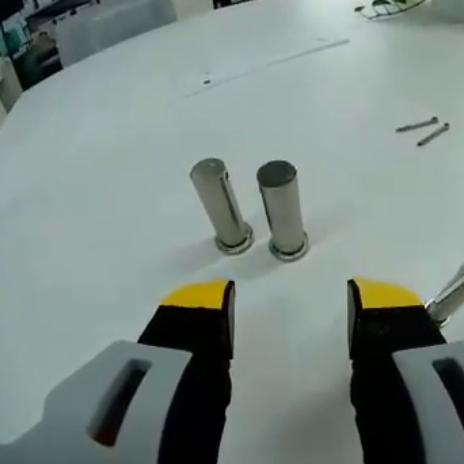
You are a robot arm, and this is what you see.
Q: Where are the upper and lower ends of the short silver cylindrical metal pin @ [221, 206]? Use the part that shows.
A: [203, 159] and [240, 253]
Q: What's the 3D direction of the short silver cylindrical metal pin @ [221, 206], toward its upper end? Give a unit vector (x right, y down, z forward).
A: [-0.24, -0.59, -0.77]
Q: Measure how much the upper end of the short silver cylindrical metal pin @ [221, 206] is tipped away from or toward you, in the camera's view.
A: Toward by 47°
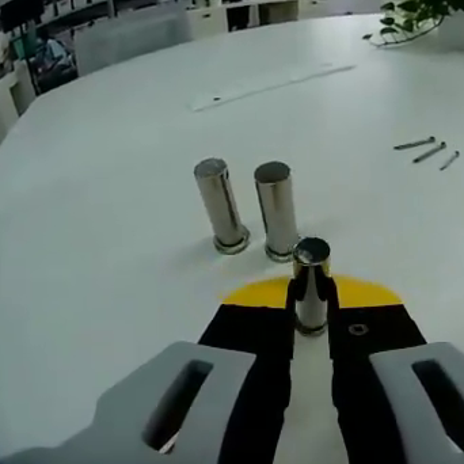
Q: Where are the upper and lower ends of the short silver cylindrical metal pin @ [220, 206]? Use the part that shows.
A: [207, 159] and [236, 253]
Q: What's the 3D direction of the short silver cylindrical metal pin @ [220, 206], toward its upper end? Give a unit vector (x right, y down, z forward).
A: [-0.21, -0.65, -0.73]
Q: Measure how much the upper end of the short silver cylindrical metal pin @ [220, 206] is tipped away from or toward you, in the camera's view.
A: Toward by 43°
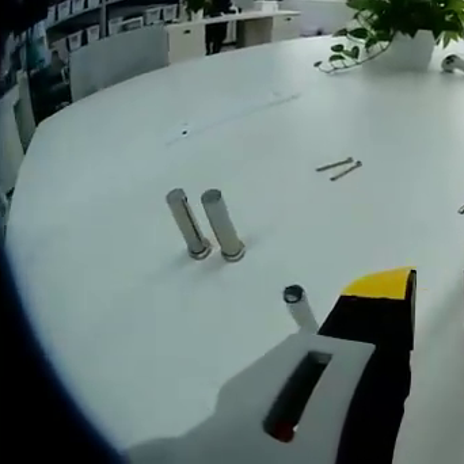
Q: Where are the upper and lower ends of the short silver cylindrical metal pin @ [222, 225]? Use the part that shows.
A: [208, 189] and [237, 260]
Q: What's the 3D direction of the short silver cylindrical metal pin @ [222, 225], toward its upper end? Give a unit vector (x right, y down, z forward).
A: [-0.28, -0.69, -0.66]
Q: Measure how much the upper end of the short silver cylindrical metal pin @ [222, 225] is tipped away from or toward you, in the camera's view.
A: Toward by 40°
